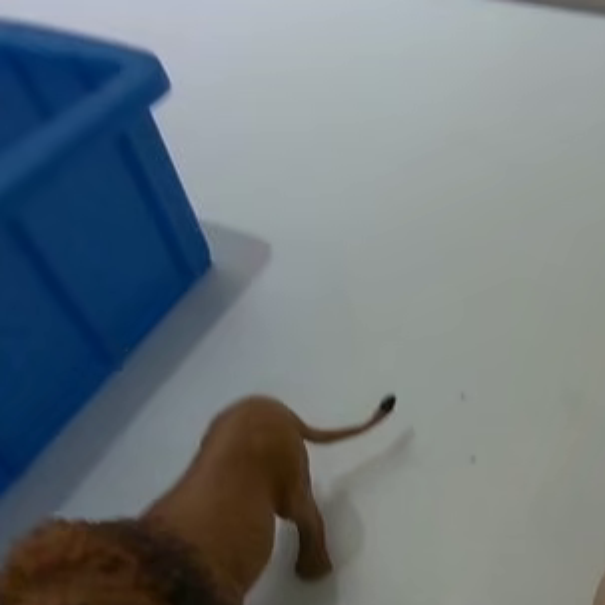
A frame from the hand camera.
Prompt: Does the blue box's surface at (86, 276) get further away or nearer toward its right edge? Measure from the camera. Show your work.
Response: Normal (right, down, forward): x=0.87, y=0.21, z=-0.44
Result: further away

